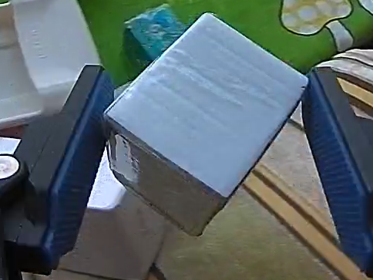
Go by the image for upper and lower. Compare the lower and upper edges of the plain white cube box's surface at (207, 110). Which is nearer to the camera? lower
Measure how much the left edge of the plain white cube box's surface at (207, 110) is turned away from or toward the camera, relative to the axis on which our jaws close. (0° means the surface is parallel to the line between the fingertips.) 8° toward
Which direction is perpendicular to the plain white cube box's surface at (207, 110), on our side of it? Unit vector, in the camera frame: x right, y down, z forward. x=0.12, y=-0.34, z=-0.93
